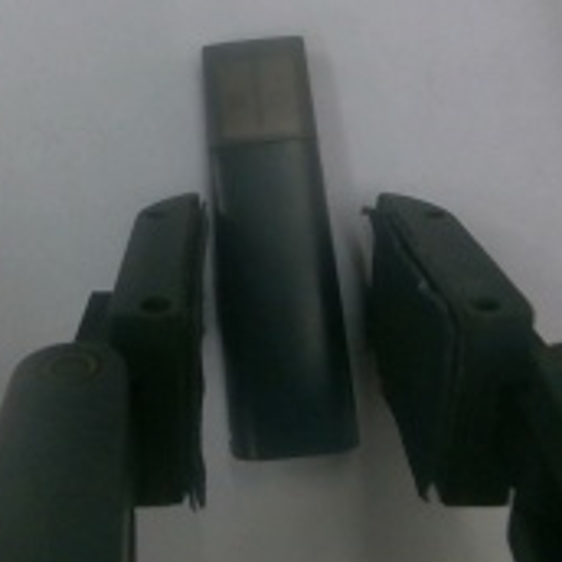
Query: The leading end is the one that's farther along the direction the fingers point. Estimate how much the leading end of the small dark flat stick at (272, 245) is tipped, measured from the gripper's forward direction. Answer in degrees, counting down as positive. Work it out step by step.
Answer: Ends: upper (243, 40); lower (302, 456)
Axis, lower to upper (right, down, forward): [-0.14, -0.99, 0.02]
Fingers: [-0.08, -0.40, 0.91]
Result: -65
